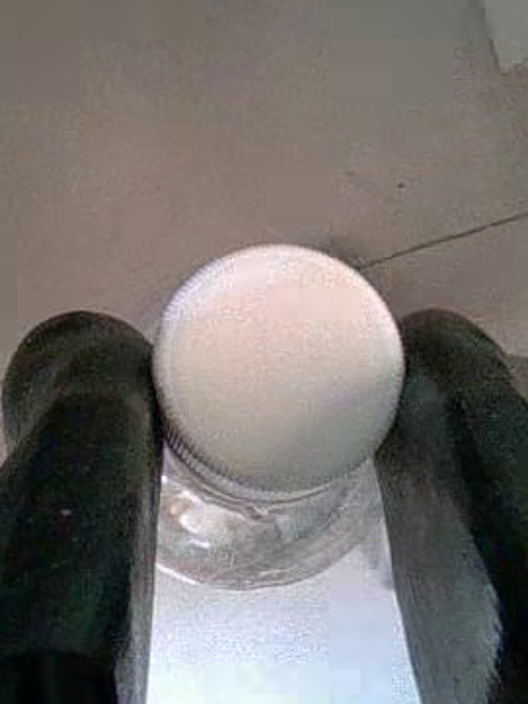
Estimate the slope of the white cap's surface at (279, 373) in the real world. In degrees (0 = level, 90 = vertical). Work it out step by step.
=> Normal (right, down, forward): x=0.06, y=-0.18, z=-0.98
Up: x=-0.05, y=0.18, z=-0.98
Result: 22 degrees
